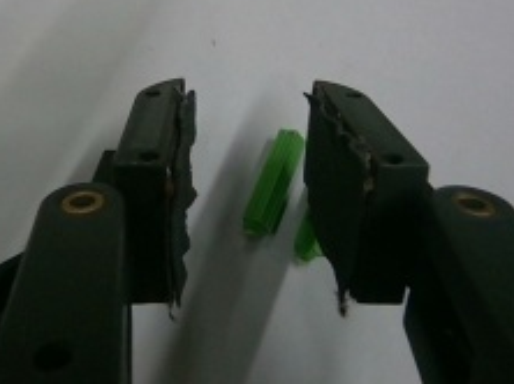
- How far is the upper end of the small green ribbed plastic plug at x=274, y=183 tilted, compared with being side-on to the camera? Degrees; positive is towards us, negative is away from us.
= -24
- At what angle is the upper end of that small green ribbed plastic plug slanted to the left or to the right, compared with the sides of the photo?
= 19° to the right.
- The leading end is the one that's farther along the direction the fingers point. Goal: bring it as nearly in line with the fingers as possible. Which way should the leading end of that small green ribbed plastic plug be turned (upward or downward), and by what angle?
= Turn it 42° downward.
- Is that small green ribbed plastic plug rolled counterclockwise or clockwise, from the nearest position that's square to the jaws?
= Clockwise.
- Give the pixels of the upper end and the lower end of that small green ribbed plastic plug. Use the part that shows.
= x=293, y=130 and x=256, y=236
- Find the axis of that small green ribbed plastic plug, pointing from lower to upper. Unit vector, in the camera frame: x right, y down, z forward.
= (0.32, -0.87, 0.38)
